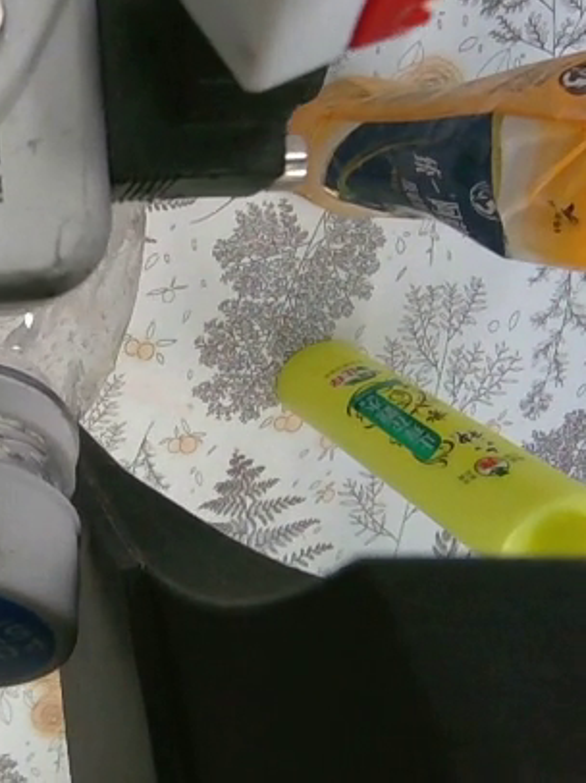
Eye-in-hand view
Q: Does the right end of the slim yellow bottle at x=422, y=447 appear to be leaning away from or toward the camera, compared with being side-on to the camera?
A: Toward
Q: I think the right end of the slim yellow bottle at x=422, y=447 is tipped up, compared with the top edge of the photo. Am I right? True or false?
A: False
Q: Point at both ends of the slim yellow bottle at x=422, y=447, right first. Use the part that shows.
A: x=580, y=559 and x=294, y=355
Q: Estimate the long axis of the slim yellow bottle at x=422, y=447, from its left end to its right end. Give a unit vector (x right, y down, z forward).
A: x=0.43, y=0.37, z=-0.83
